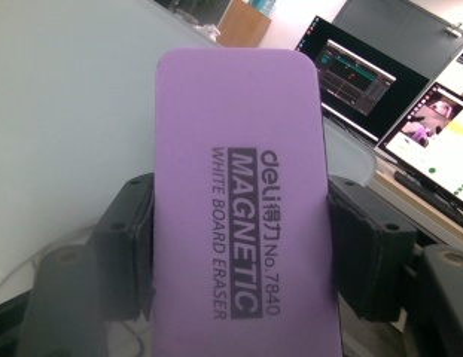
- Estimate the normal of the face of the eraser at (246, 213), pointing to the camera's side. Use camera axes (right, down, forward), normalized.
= x=0.08, y=-0.09, z=-0.99
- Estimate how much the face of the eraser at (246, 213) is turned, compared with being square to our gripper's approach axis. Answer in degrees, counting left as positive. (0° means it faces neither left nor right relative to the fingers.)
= 0
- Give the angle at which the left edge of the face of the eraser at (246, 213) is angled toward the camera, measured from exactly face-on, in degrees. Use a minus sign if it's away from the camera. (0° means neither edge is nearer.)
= 7
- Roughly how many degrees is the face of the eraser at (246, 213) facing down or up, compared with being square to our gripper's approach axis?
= up by 23°
